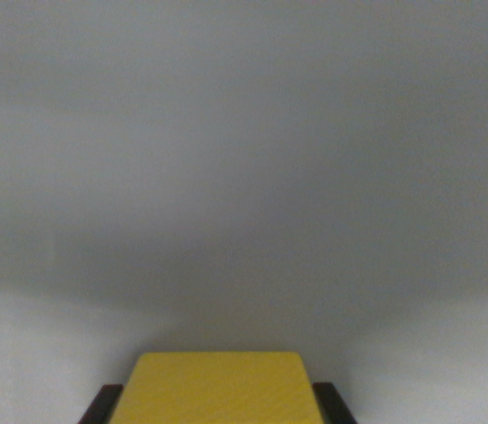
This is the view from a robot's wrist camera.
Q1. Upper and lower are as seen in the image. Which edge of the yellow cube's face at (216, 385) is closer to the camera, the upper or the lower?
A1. Lower

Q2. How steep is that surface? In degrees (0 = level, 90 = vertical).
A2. 84 degrees

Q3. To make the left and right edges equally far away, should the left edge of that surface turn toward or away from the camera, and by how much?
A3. Turn it toward the camera by 1 degree

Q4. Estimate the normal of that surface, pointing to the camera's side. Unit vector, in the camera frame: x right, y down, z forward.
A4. [0.00, -0.98, -0.21]

